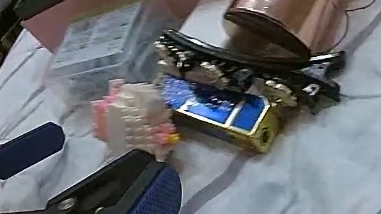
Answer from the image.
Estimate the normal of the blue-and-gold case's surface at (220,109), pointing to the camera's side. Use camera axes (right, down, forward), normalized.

(-0.57, -0.49, -0.66)

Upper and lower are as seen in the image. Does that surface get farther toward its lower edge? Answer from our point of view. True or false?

false

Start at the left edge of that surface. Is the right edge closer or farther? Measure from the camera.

closer

